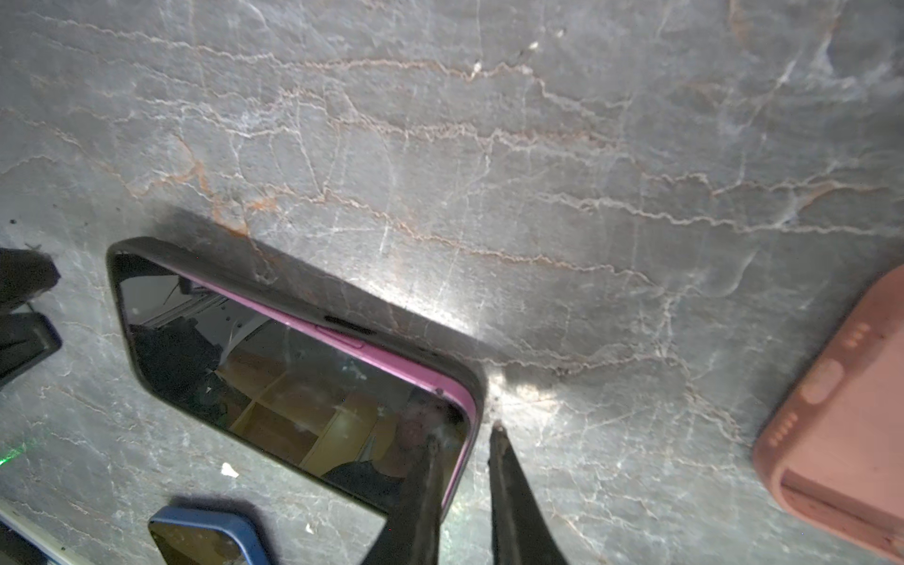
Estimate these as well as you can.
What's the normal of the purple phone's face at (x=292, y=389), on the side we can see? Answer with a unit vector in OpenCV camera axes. x=-0.25, y=0.29, z=-0.92
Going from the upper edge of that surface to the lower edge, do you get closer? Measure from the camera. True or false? False
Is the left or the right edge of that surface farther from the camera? Left
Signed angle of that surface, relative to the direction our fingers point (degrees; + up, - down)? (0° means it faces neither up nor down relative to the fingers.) 11
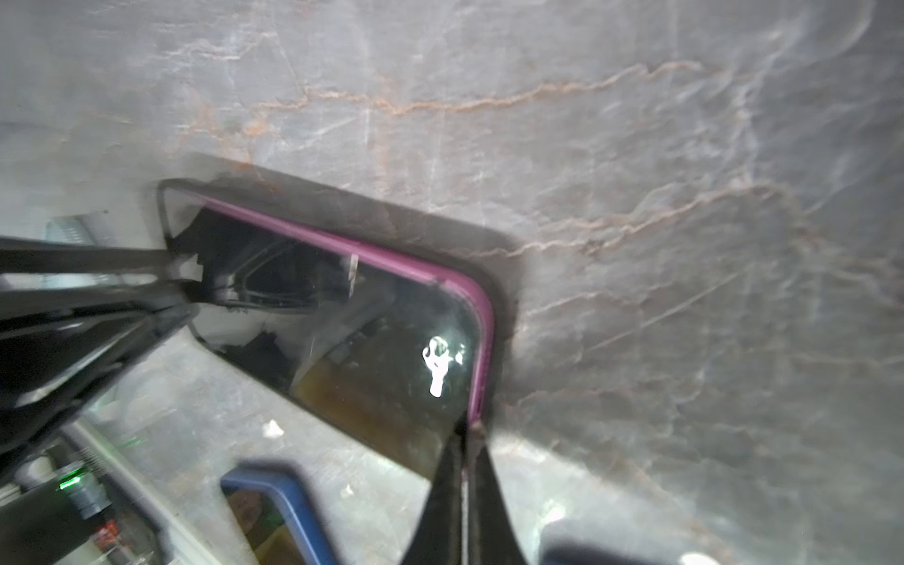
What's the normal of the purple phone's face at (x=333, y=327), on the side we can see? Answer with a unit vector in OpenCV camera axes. x=-0.42, y=0.32, z=-0.85
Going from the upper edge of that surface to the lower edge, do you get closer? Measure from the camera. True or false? False
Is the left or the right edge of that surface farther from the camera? Left
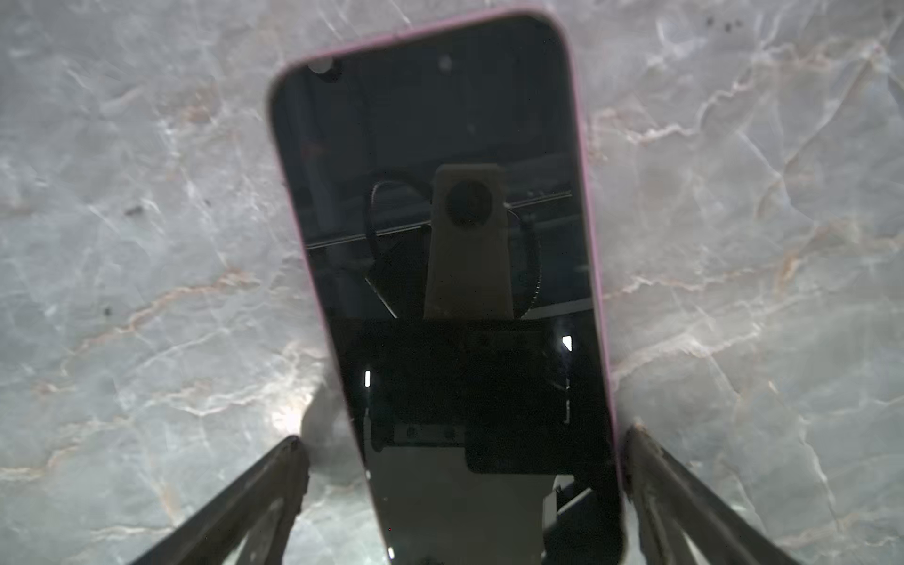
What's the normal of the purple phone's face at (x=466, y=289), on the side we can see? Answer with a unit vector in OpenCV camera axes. x=-0.05, y=0.17, z=-0.98
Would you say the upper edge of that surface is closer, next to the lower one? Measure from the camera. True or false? True
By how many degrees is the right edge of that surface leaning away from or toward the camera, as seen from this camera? 0°
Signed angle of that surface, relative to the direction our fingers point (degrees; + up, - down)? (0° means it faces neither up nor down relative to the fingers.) 19
